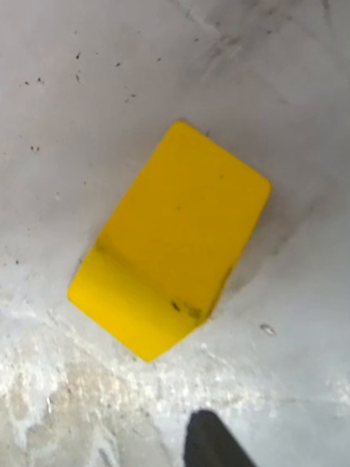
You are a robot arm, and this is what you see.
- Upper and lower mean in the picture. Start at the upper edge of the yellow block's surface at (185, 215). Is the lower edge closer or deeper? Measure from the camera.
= Closer
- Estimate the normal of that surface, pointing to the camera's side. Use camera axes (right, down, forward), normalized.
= (0.26, -0.42, -0.87)
